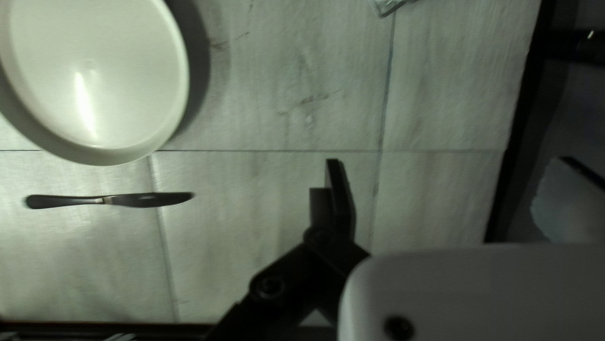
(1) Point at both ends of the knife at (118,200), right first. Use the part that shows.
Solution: (194,198) and (25,202)
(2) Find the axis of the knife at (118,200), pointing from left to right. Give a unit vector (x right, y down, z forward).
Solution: x=1.00, y=-0.02, z=-0.02
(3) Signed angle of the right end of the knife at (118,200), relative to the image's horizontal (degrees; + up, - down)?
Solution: 1
